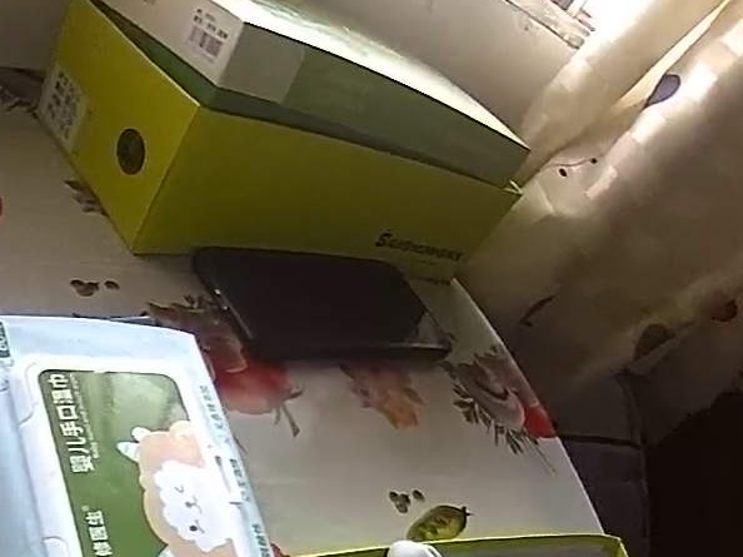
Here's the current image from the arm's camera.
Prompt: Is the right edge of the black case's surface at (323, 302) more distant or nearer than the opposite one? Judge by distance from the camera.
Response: more distant

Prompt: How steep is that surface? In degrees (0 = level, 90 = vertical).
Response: 1°

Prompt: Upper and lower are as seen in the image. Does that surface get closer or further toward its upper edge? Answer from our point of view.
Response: further

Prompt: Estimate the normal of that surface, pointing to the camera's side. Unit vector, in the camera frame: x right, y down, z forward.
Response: [0.55, -0.69, -0.47]

